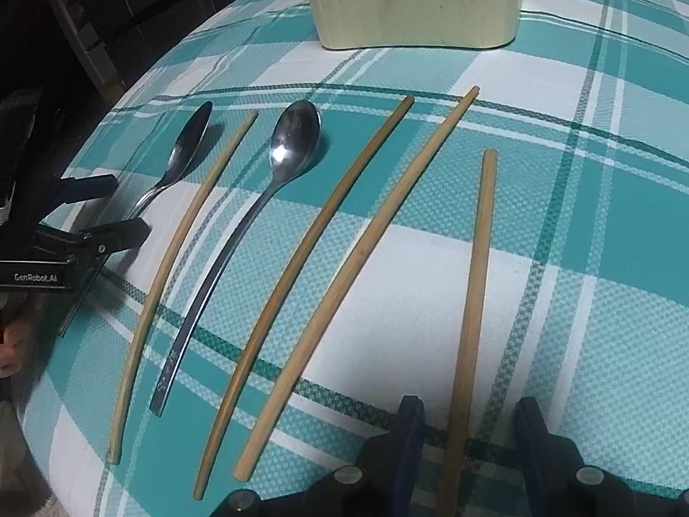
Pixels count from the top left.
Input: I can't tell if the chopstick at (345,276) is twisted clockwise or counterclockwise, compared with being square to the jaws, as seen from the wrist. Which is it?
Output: Clockwise.
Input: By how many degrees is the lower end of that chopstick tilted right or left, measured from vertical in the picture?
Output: 31 deg left.
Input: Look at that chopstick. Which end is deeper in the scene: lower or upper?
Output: Upper.
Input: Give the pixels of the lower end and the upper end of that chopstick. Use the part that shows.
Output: (242,481) and (478,88)
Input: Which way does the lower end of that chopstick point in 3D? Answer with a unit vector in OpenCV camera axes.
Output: x=-0.51, y=0.81, z=-0.29
